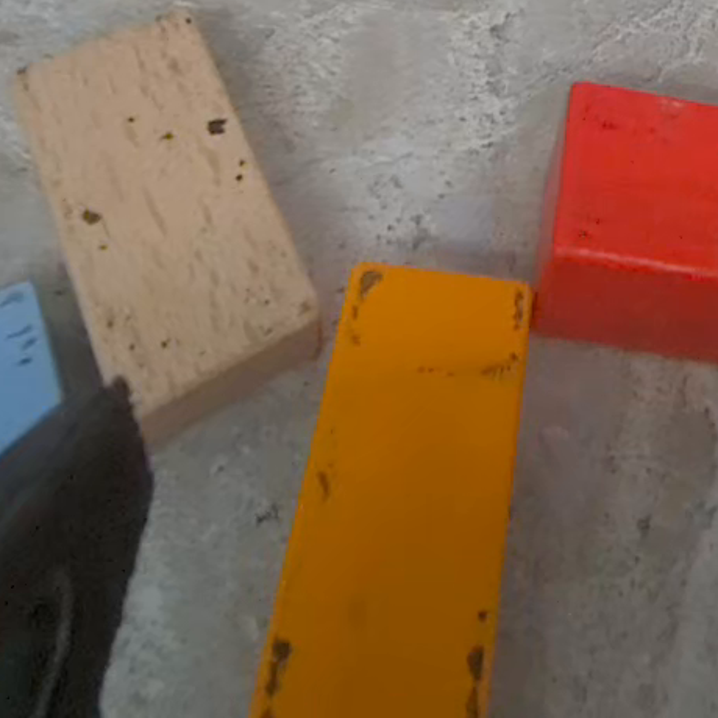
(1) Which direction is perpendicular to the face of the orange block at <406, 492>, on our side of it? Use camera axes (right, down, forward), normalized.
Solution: (-0.02, -0.36, -0.93)
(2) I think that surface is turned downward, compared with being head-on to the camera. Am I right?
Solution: no
